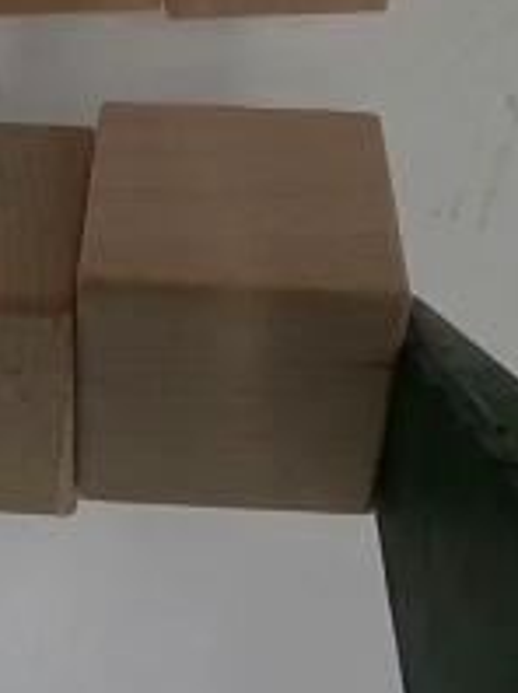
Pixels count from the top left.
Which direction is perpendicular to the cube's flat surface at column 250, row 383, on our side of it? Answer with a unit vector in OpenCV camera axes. [0.06, 0.66, -0.75]
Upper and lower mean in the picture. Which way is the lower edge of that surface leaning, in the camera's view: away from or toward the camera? Away
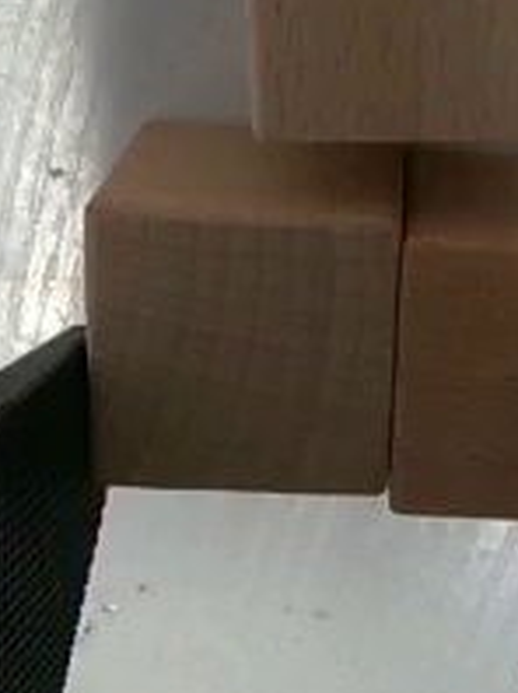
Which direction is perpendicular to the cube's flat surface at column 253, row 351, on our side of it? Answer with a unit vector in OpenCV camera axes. [-0.14, 0.43, -0.89]
